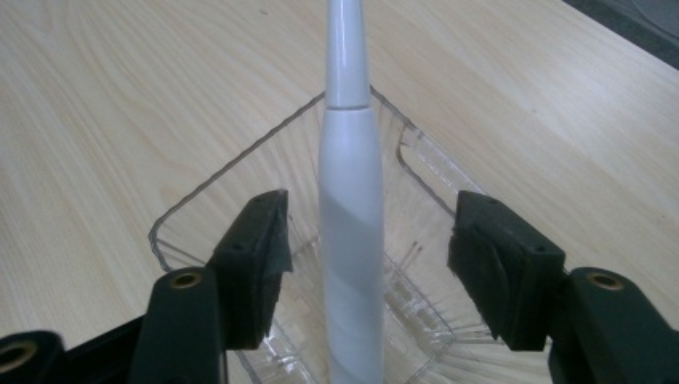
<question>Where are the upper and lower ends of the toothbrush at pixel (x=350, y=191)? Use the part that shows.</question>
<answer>(x=345, y=0) and (x=354, y=383)</answer>
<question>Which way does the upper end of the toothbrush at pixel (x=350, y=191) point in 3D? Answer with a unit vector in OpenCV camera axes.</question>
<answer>[-0.03, -0.98, -0.21]</answer>
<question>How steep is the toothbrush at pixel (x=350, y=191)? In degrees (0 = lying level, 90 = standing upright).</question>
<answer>36 deg.</answer>
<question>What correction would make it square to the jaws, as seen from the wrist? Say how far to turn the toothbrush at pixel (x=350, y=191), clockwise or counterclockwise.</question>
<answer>Turn it 2 deg clockwise.</answer>
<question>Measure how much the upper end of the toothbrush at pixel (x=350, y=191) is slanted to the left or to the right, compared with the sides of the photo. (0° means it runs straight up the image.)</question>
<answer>1 deg to the left.</answer>
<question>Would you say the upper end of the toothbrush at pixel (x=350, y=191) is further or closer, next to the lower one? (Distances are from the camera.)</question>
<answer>Closer.</answer>
